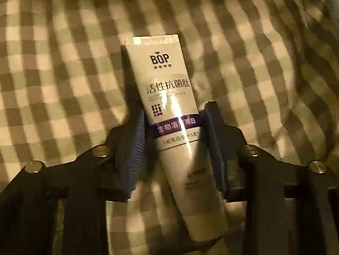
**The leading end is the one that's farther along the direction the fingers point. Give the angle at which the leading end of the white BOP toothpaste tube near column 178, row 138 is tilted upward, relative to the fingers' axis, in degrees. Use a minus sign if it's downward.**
57

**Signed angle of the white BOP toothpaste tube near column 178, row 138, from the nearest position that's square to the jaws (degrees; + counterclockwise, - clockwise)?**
18

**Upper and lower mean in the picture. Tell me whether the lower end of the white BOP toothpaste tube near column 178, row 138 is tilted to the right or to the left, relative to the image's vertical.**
To the right.

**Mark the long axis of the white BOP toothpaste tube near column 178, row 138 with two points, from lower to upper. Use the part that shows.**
column 209, row 240 and column 150, row 32

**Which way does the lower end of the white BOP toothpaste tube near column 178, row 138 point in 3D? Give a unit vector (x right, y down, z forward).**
[0.26, 0.96, 0.03]

